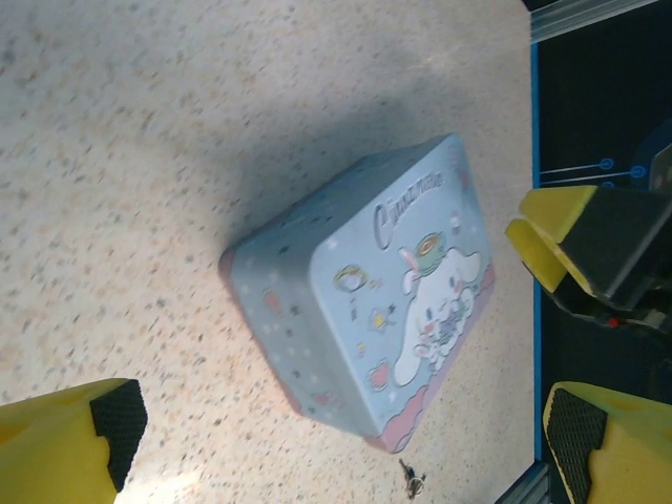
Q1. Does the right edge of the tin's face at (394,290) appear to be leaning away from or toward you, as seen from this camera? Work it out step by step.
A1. Normal (right, down, forward): [0.73, -0.01, -0.68]
Result: Away

